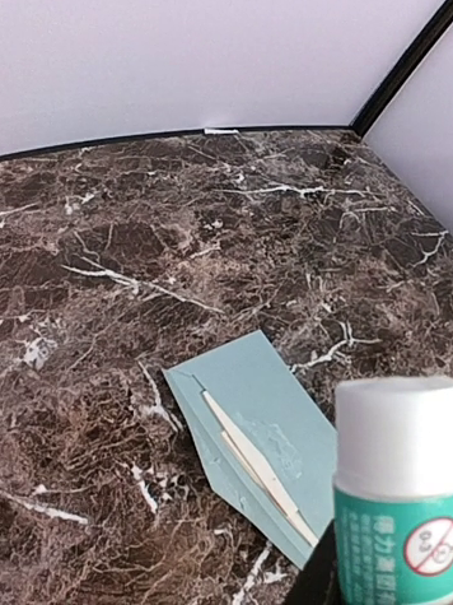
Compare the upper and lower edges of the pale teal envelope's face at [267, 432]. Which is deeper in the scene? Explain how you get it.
Normal (right, down, forward): x=0.29, y=-0.58, z=-0.76
Result: upper

